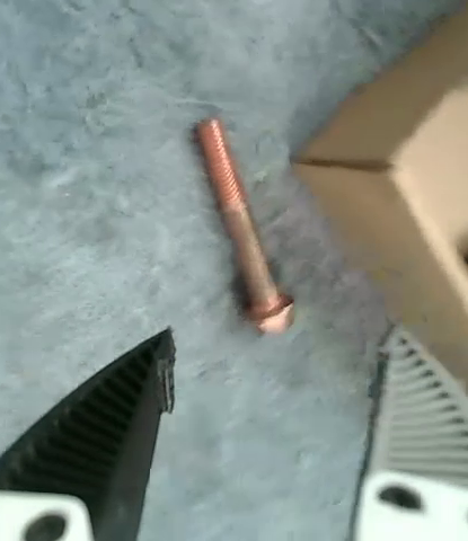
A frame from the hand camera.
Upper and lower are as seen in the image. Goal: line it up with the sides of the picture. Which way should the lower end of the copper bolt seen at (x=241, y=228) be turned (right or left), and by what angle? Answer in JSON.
{"turn": "left", "degrees": 19}
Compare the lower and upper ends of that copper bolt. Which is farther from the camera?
the lower end
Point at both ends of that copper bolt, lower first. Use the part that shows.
(x=276, y=333) and (x=204, y=120)
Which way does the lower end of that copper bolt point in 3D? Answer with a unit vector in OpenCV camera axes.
(0.31, 0.88, 0.35)
